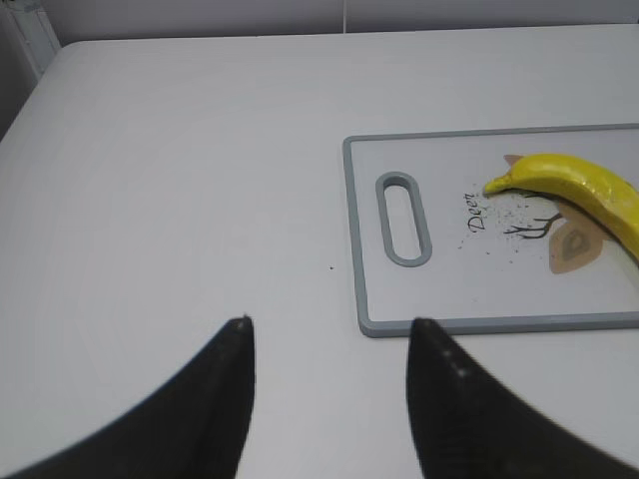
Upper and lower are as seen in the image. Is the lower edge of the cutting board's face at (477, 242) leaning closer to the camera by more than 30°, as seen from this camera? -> yes
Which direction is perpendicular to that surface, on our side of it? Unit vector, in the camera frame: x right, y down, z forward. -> [-0.05, -0.63, -0.78]
